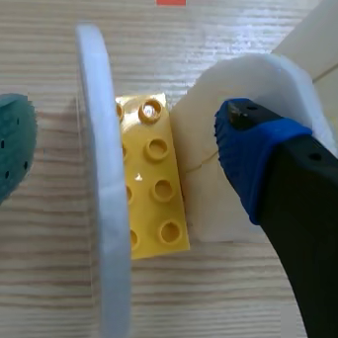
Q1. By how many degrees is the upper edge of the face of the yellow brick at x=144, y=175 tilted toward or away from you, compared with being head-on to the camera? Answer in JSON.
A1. {"direction": "away", "degrees": 7}

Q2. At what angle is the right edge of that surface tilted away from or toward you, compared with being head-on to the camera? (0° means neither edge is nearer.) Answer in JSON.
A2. {"direction": "away", "degrees": 10}

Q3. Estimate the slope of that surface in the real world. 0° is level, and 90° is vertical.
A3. 4°

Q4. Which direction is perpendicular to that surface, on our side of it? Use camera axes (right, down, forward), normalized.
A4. [0.24, -0.14, -0.96]

